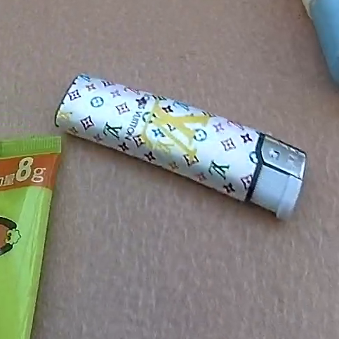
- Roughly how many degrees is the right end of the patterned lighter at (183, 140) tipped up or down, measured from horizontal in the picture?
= Down by 21°
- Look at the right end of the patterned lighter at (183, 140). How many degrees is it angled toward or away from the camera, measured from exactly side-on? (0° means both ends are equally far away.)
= Toward by 14°
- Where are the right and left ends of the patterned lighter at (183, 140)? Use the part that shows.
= (301, 192) and (59, 99)
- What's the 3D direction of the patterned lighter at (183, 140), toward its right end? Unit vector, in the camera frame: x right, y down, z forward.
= x=0.91, y=0.34, z=-0.23
